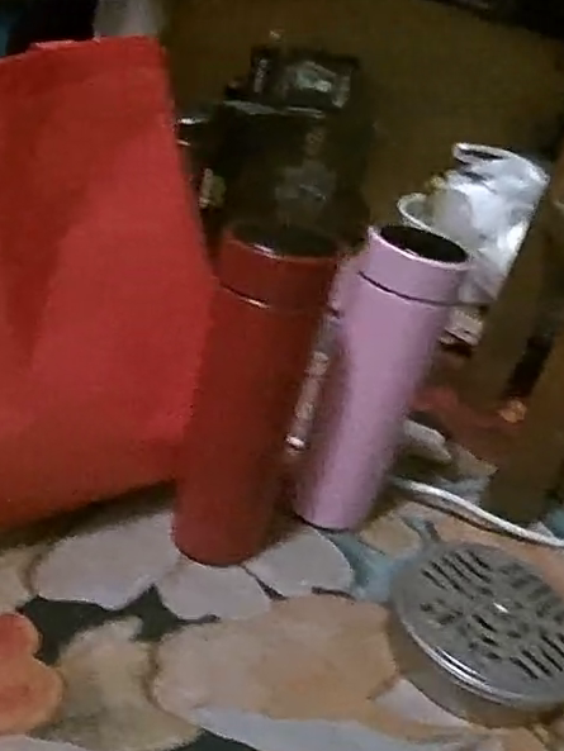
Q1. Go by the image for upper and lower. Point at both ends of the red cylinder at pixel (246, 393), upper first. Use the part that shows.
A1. (282, 224) and (217, 565)

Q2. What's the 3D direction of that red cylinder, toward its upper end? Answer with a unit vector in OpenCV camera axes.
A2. (0.17, -0.86, -0.48)

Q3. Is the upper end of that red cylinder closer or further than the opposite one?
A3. Closer.

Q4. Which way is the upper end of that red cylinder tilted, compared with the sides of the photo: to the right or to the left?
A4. To the right.

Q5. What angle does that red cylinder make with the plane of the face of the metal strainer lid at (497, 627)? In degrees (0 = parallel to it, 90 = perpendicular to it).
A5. 88°.

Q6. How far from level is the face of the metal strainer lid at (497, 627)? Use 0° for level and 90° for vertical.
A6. 1°.

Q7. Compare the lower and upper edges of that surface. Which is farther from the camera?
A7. The upper edge.

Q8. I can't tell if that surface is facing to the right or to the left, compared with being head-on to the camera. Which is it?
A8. To the right.

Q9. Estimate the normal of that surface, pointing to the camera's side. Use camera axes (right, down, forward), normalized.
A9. (0.20, -0.86, -0.46)

